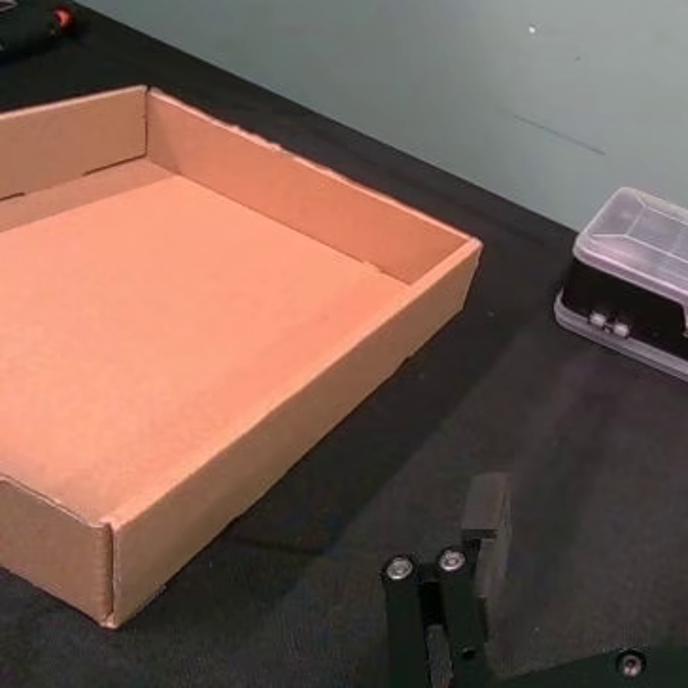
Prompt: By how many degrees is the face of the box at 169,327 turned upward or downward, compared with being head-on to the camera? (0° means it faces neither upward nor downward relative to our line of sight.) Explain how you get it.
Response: Normal (right, down, forward): x=0.12, y=-0.76, z=-0.64
Result: 51 degrees up

